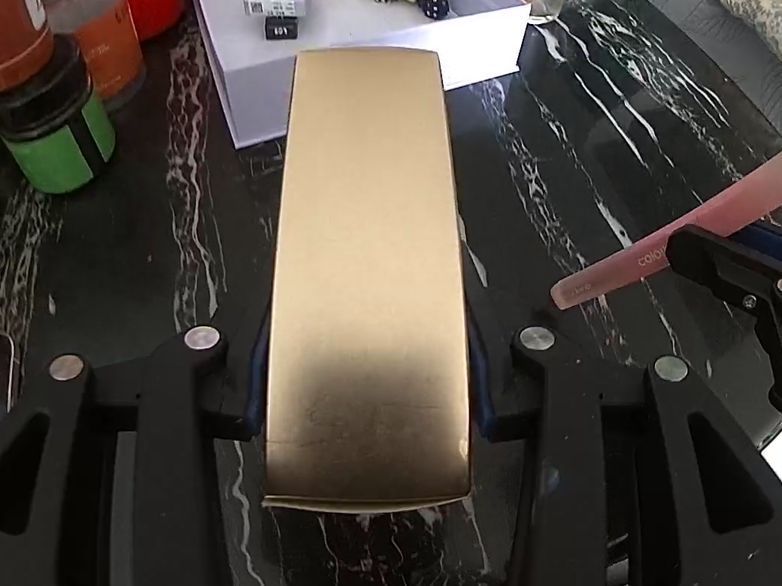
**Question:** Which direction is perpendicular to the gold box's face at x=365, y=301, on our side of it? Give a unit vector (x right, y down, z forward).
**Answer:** [0.07, -0.21, -0.97]

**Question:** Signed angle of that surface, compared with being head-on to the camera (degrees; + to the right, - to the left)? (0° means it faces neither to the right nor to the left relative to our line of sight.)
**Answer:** 1

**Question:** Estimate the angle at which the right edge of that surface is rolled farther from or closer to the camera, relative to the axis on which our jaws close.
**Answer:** 0°

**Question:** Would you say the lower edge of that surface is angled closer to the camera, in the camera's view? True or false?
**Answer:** true

